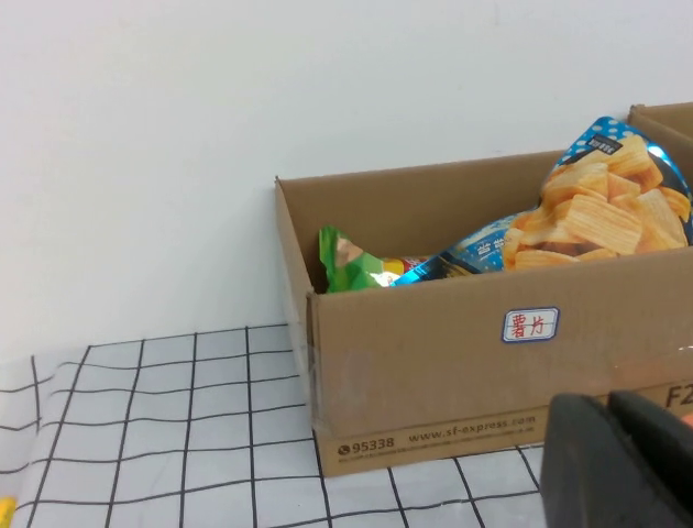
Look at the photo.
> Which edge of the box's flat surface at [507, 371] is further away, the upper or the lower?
Lower
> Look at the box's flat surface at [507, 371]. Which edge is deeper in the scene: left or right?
Right
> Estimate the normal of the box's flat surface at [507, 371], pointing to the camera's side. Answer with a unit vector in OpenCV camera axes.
x=0.21, y=0.49, z=-0.85
